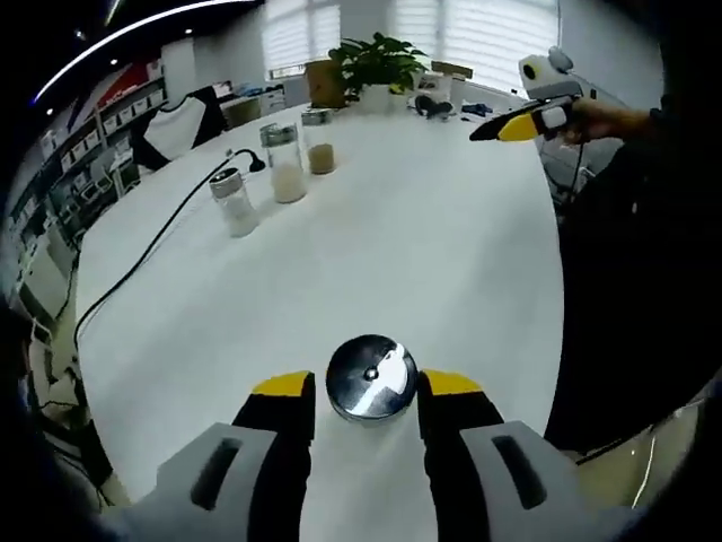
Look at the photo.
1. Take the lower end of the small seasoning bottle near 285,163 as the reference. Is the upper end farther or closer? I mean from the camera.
Closer
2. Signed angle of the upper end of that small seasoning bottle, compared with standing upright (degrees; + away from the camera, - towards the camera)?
0
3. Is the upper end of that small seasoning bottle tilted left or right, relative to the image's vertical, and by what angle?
Left by 9 deg
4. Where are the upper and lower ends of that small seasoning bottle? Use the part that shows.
279,124 and 291,202
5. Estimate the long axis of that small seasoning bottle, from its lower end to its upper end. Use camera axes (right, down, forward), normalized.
x=0.00, y=-0.66, z=-0.75
